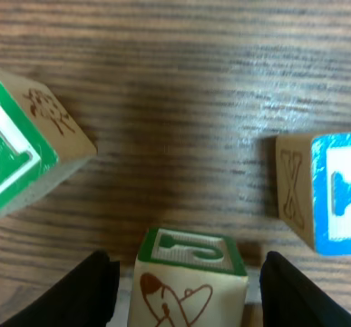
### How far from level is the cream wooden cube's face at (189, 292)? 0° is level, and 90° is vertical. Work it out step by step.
Normal (right, down, forward): [-0.04, -0.01, -1.00]
Up: [-0.06, 0.10, -0.99]
Result: 6 deg

